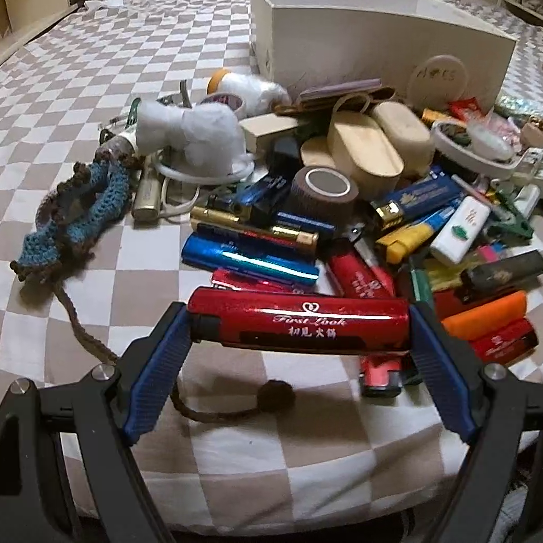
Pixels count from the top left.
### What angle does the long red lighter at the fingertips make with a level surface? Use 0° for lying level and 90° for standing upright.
4 deg

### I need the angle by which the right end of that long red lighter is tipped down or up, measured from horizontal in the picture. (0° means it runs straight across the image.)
4 deg down

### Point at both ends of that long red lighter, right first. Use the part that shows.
(411, 328) and (186, 311)

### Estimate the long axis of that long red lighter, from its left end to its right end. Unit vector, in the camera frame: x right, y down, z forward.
x=0.99, y=0.08, z=-0.12

